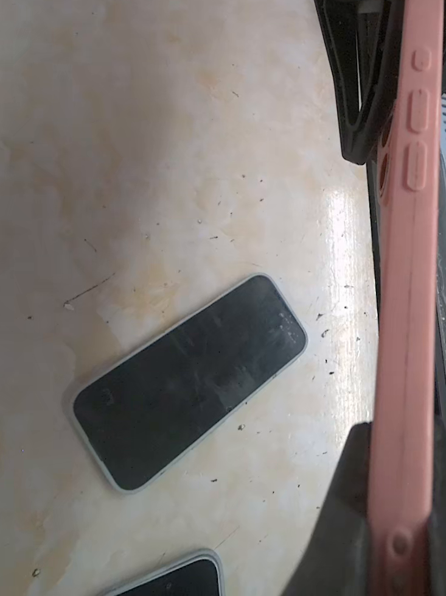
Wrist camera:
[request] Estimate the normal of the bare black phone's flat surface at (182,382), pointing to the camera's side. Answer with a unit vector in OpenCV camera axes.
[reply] x=0.09, y=-0.19, z=-0.98
